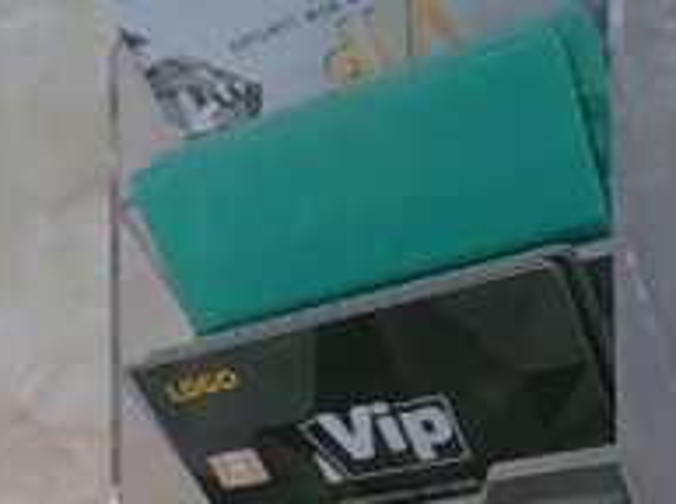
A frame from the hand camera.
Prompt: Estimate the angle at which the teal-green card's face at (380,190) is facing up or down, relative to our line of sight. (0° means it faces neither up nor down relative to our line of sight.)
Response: Down by 19°

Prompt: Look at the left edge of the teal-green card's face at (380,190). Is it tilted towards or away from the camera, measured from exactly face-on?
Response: Away from the camera

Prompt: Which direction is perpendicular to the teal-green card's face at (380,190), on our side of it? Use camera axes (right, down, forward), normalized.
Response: [-0.33, 0.35, -0.88]

